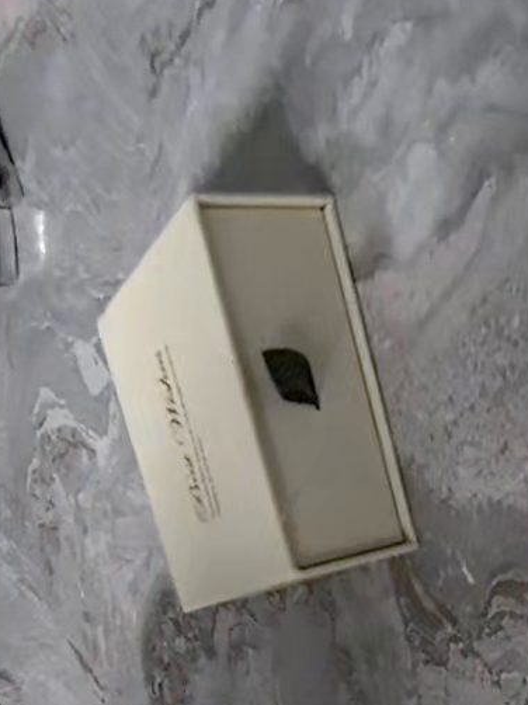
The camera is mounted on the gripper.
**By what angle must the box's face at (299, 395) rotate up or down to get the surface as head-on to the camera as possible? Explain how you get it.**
Normal (right, down, forward): x=0.38, y=-0.29, z=-0.88
Result: Turn it 16° down

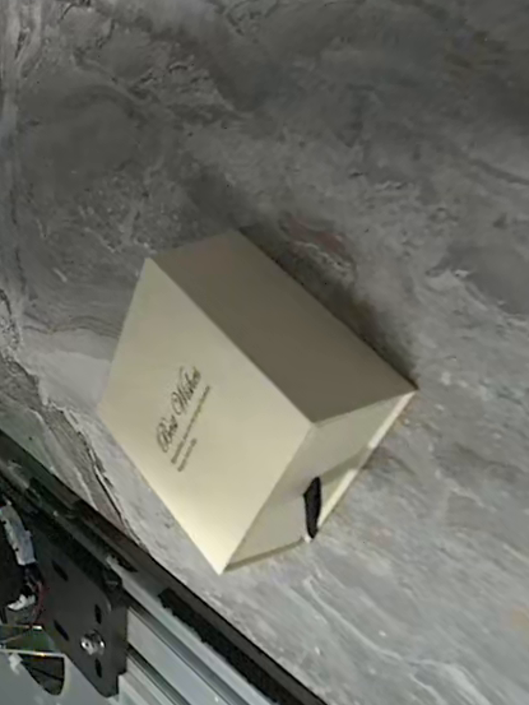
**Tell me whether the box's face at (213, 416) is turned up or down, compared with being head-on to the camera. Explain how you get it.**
Normal (right, down, forward): x=-0.73, y=0.24, z=-0.64
Result: Down

